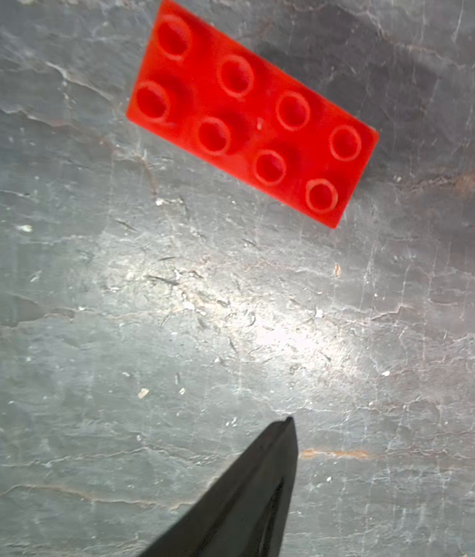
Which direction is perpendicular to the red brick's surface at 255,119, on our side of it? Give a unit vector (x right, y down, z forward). (-0.27, 0.28, -0.92)
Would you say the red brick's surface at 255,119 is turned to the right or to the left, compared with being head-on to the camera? To the left
